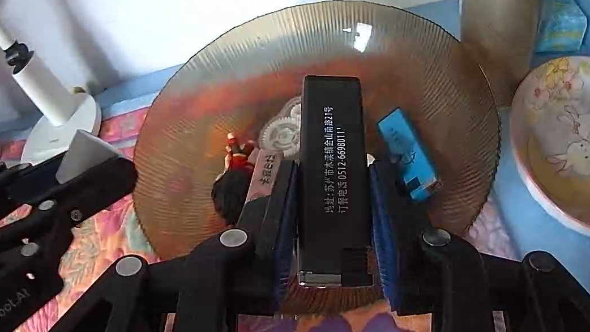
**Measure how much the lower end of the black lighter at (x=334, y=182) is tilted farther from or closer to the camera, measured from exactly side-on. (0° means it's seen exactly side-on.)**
Closer to the camera by 25 deg.

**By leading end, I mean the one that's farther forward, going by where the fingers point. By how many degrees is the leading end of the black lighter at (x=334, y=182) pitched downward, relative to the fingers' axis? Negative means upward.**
-36

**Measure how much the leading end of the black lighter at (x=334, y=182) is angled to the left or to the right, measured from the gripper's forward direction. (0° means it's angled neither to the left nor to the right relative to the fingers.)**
To the left by 1 deg.

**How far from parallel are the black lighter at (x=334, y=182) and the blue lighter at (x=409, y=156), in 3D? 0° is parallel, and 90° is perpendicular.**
20 deg.

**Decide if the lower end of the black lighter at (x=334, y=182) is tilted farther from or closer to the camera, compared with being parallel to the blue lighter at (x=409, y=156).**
Farther from the camera.

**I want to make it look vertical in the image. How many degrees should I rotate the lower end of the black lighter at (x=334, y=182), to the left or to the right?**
Turn it to the left by 2 deg.

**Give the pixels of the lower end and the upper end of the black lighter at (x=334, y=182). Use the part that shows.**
(x=337, y=289) and (x=331, y=75)

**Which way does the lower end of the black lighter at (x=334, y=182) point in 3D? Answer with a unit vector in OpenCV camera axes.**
x=-0.03, y=0.90, z=-0.43

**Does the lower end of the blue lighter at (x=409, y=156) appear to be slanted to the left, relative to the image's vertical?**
No.

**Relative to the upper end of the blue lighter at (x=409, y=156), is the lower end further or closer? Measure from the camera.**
Closer.

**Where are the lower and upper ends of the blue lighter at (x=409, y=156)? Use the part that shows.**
(x=431, y=198) and (x=387, y=113)

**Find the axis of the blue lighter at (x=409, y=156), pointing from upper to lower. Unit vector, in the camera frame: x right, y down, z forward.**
x=0.12, y=0.72, z=-0.68

